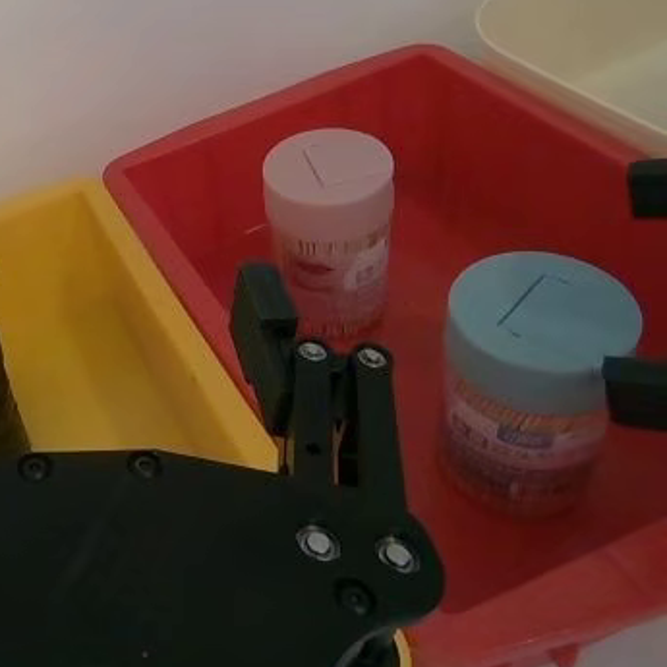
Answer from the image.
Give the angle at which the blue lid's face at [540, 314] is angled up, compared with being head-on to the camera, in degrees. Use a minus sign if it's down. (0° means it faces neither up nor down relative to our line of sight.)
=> 40
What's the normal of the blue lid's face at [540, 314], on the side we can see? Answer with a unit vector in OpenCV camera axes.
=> [-0.05, -0.62, -0.78]
